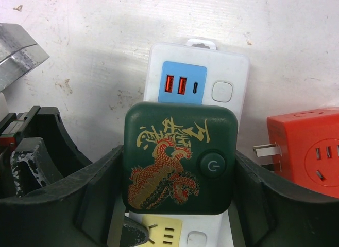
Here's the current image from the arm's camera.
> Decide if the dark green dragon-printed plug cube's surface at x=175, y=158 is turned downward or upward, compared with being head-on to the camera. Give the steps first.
Normal (right, down, forward): x=0.00, y=0.09, z=-1.00
Result: Downward
